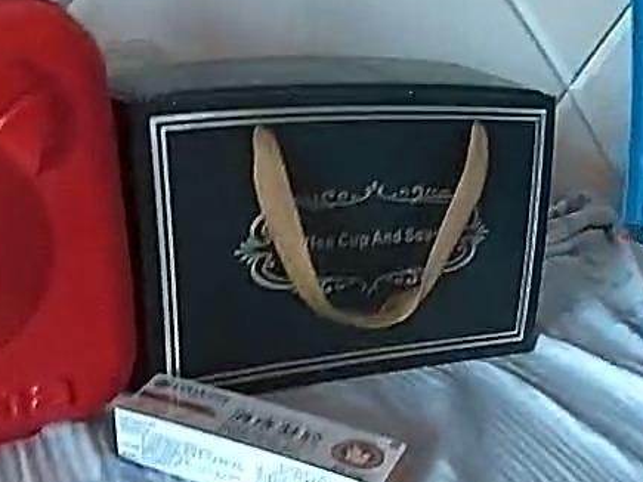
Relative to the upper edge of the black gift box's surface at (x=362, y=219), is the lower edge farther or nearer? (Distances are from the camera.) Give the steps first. Normal (right, down, forward): x=0.47, y=0.31, z=-0.83
Result: farther
